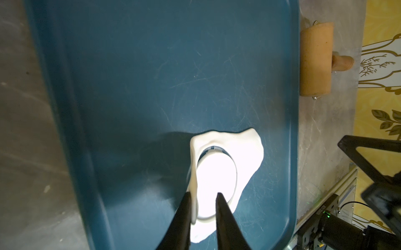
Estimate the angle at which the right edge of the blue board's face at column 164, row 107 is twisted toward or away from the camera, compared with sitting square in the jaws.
31 degrees away.
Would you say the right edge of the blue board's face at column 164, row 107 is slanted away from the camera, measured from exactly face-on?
Yes.
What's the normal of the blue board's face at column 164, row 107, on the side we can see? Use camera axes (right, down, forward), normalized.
x=0.50, y=0.12, z=-0.86
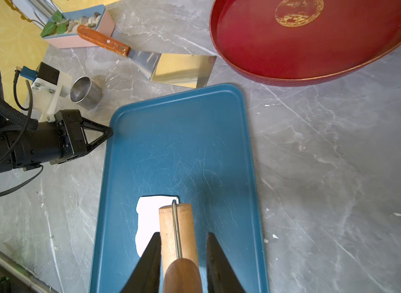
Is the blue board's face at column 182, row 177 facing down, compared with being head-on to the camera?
No.
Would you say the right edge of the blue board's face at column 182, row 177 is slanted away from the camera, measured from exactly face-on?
No.
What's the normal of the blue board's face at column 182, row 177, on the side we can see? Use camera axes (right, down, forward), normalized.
x=-0.24, y=-0.31, z=-0.92
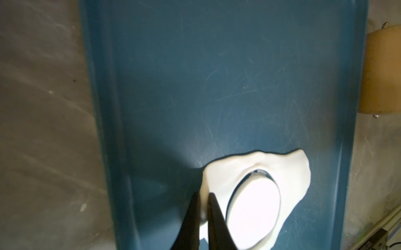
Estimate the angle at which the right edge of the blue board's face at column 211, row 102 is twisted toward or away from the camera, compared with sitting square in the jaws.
24 degrees away.
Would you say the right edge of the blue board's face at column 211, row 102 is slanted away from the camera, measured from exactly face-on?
Yes.
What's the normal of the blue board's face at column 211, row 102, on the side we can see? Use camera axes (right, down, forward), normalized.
x=0.39, y=0.15, z=-0.91
